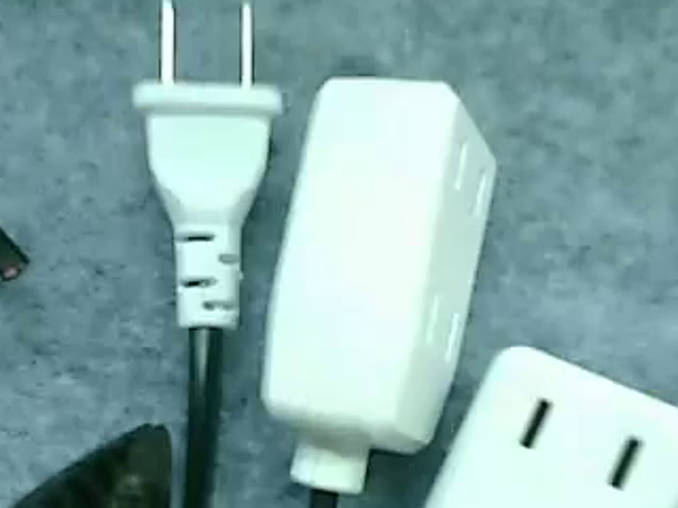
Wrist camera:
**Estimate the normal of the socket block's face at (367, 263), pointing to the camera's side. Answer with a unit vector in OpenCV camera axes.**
(-0.23, -0.17, -0.96)

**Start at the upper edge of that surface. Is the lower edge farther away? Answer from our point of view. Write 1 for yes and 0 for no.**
0

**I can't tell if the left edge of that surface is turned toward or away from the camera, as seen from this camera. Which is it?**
away

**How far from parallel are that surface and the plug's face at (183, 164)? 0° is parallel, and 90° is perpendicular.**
13°

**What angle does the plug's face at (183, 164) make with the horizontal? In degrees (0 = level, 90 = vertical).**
12°

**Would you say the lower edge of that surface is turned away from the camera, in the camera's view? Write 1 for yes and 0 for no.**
0

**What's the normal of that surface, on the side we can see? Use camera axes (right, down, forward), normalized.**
(-0.02, -0.09, -1.00)

